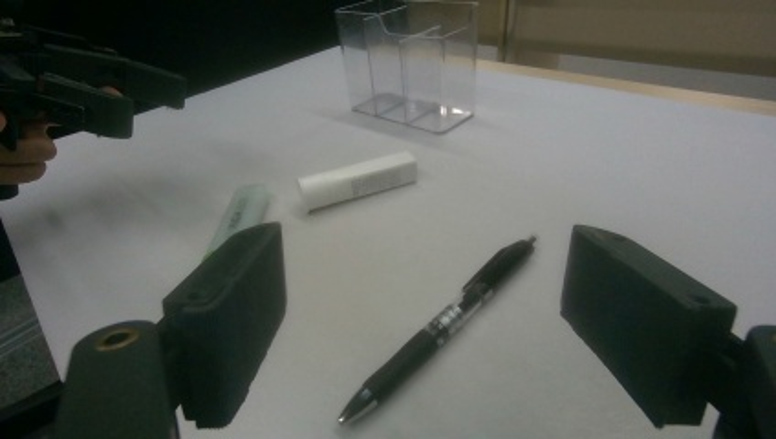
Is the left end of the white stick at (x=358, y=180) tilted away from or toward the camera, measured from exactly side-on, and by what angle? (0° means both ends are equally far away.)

Toward by 15 deg

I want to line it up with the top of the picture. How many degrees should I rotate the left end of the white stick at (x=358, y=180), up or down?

Turn it up by 16 deg

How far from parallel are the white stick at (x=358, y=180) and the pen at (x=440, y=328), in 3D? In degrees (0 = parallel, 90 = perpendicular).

21 deg

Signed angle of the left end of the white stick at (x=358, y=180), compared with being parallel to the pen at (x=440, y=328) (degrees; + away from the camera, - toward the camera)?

17

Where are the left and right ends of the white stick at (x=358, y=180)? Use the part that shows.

(x=299, y=197) and (x=417, y=164)

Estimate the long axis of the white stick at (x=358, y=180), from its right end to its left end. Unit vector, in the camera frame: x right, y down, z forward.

x=-0.91, y=0.29, z=-0.30

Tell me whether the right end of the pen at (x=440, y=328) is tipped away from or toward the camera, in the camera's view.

Away

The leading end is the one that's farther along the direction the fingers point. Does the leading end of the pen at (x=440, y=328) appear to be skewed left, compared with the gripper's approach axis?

Nope

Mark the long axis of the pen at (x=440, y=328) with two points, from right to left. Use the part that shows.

(x=533, y=235) and (x=341, y=426)

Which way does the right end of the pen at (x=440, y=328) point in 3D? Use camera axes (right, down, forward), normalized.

x=0.69, y=-0.48, z=0.54

